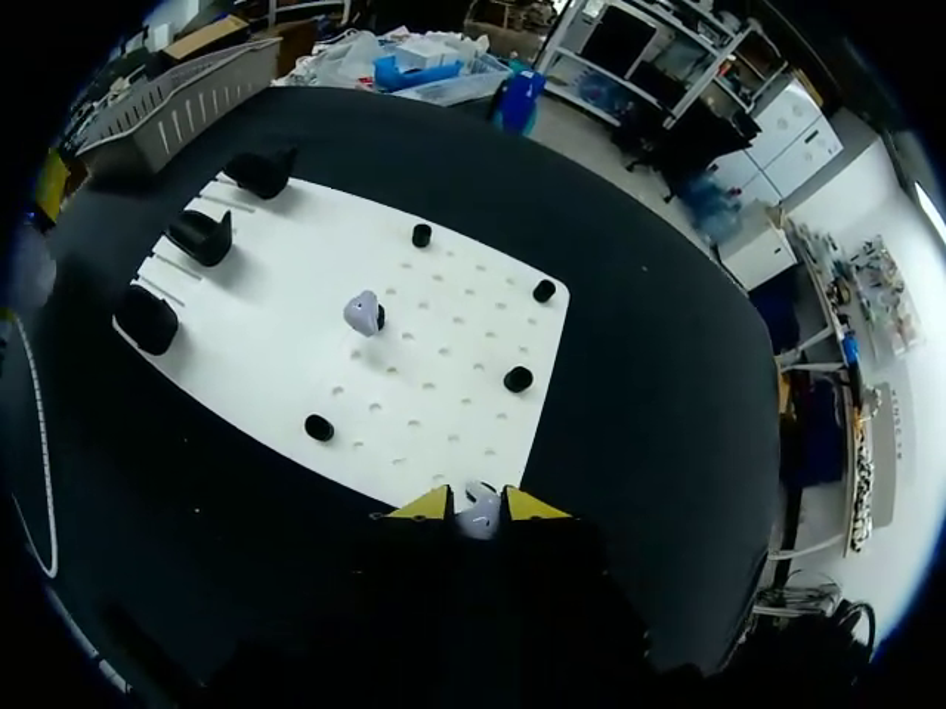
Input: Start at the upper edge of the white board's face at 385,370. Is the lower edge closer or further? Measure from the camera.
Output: Closer
